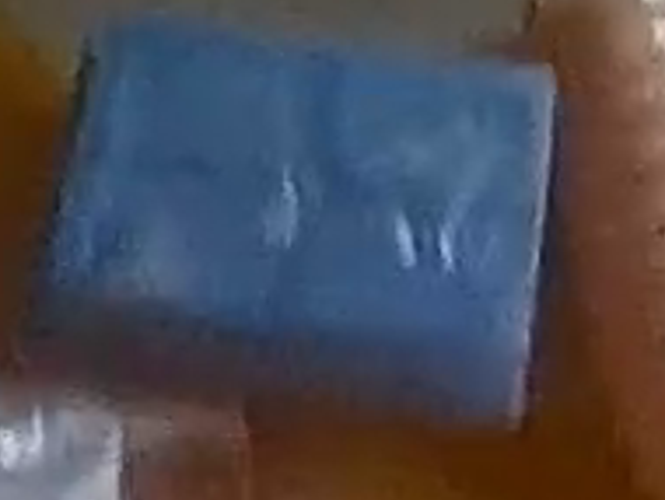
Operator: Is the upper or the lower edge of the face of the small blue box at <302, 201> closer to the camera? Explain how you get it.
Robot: Normal (right, down, forward): (0.21, -0.31, -0.93)
Result: the lower edge
